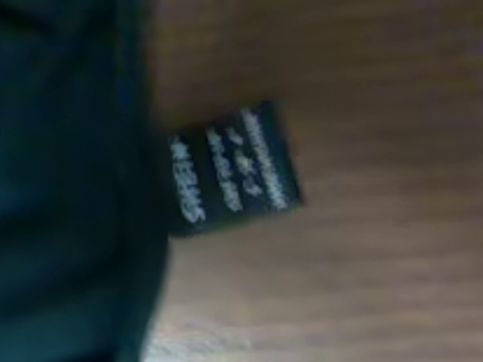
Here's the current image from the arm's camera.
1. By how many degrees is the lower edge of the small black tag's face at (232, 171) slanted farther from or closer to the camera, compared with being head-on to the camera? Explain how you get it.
Normal (right, down, forward): x=0.10, y=-0.02, z=-0.99
Result: 2 deg closer
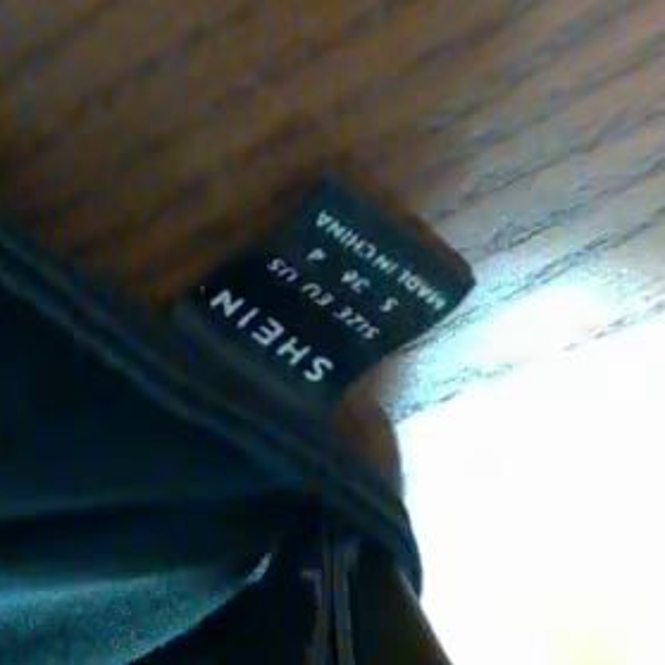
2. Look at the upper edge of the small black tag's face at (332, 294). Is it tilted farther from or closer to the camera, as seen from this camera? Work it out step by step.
Normal (right, down, forward): x=0.02, y=0.54, z=-0.84
Result: closer
